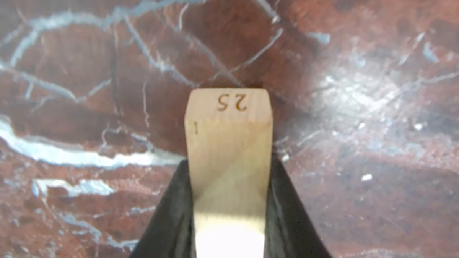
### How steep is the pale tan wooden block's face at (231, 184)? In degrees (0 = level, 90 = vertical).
2°

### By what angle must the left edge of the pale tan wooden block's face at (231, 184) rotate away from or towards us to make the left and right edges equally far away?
turn it towards us by 5°

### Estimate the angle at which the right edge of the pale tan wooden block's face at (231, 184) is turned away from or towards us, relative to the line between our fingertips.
towards by 3°

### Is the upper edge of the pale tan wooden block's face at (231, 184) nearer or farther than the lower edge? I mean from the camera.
nearer

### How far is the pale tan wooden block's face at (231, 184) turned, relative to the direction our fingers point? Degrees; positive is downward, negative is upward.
-6

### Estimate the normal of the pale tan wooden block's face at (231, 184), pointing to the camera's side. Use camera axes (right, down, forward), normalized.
[-0.06, 0.66, -0.75]

